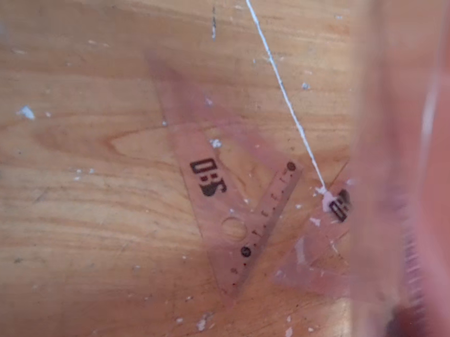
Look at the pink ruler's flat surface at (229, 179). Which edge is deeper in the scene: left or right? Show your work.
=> Normal (right, down, forward): [0.22, -0.47, -0.85]
Result: the right edge
